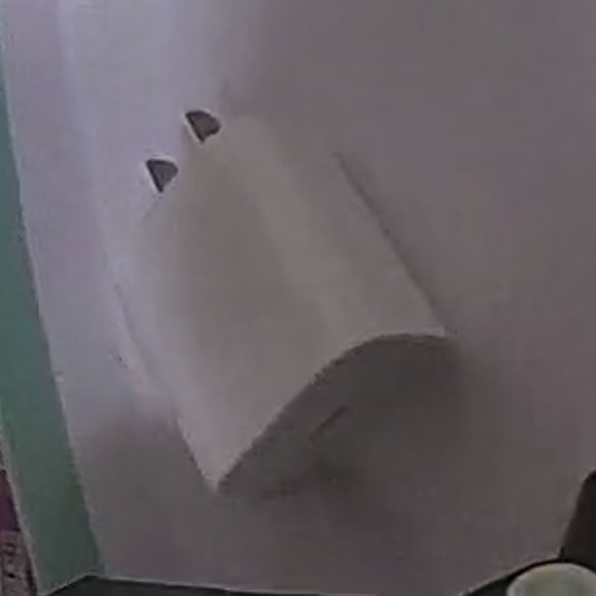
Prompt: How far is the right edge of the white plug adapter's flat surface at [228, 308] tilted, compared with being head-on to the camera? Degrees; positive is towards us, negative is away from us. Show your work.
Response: Normal (right, down, forward): (-0.64, -0.07, -0.77)
Result: 43

